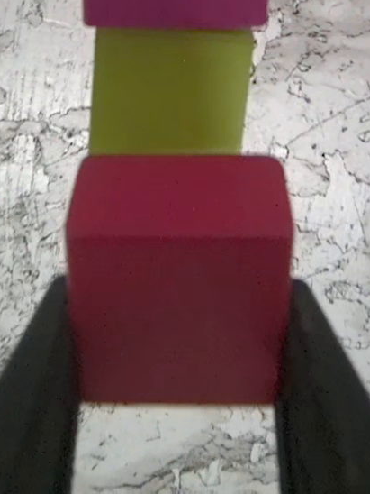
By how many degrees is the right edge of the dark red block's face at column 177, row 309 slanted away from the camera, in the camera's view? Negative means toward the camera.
-2

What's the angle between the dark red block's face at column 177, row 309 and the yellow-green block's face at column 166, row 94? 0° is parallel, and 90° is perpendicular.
9 degrees

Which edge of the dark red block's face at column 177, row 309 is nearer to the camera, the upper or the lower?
upper

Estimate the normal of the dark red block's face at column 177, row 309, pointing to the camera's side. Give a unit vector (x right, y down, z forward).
(-0.02, 0.67, -0.74)

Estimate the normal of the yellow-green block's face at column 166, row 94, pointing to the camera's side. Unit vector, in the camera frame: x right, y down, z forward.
(0.10, 0.58, -0.81)

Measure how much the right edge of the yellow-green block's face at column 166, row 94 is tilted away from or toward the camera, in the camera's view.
4 degrees away

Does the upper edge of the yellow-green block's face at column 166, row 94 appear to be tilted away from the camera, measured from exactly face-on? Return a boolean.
false

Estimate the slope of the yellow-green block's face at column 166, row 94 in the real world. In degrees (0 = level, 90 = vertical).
1 degree

